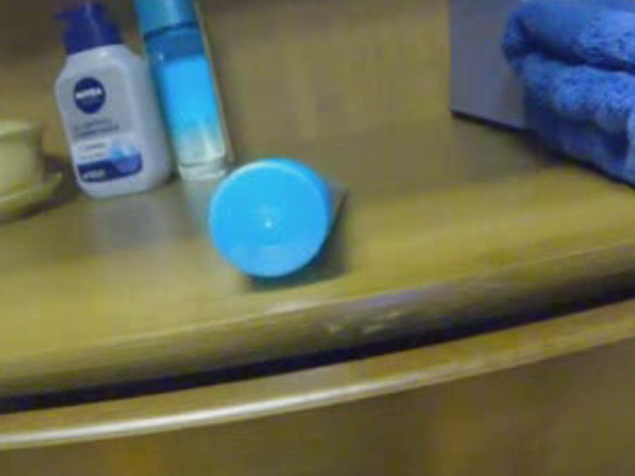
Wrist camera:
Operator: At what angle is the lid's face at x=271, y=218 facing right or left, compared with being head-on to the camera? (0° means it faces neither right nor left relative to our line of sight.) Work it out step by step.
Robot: Normal (right, down, forward): (-0.04, 0.12, -0.99)
Result: Left by 6 deg
